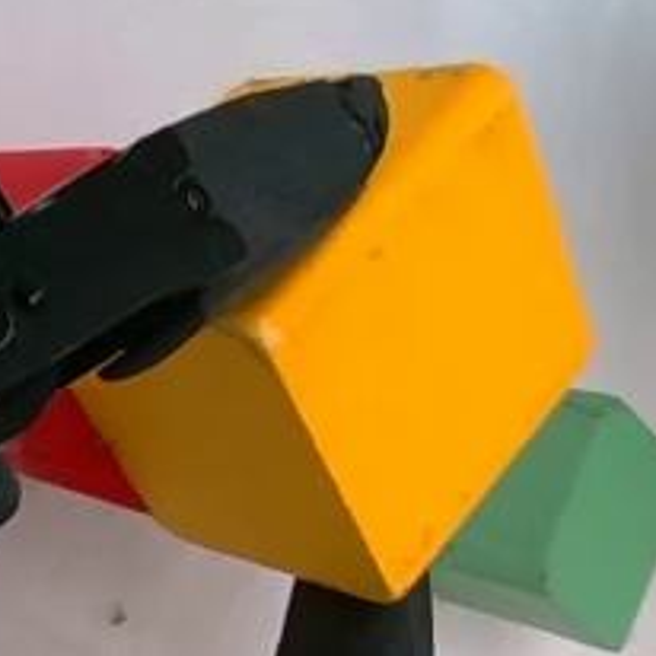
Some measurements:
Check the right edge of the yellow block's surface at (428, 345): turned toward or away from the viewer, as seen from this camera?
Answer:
away
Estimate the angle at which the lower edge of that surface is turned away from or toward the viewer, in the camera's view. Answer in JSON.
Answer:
{"direction": "away", "degrees": 7}
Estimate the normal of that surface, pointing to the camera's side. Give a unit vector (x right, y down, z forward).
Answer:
x=0.72, y=0.06, z=-0.69
